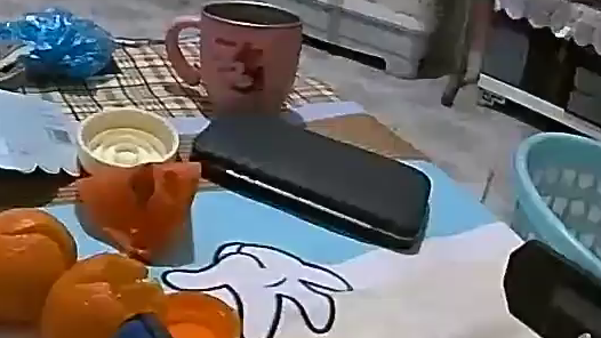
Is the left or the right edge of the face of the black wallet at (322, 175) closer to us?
The left edge.

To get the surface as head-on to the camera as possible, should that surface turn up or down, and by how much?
Turn it down by 61 deg.

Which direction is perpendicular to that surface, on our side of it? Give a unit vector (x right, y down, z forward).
[0.22, -0.86, -0.46]

